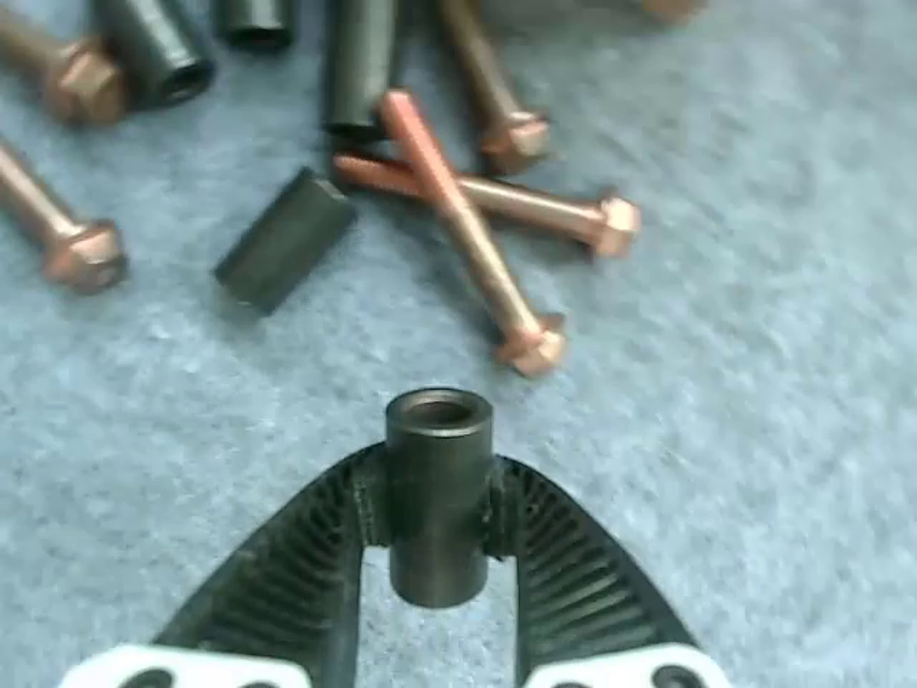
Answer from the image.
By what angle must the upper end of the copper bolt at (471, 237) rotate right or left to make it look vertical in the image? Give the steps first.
Ends: upper (388, 92); lower (547, 370)
Result: turn it 30° right

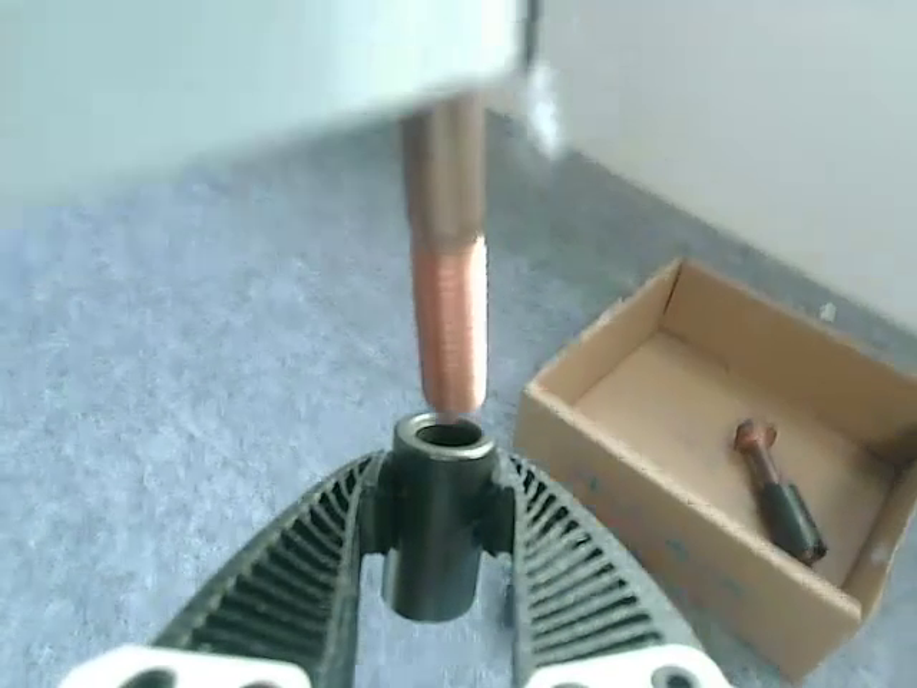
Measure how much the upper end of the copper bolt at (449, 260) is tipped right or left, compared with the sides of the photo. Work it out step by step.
Ends: upper (447, 95); lower (451, 413)
Result: 1° left

